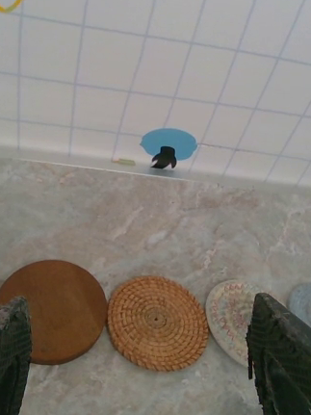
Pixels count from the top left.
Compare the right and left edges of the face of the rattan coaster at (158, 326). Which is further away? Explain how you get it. Normal (right, down, forward): (0.24, -0.71, -0.66)
Result: right
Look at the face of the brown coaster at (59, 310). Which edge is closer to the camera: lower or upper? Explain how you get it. Normal (right, down, forward): (0.23, -0.71, -0.67)
Result: lower
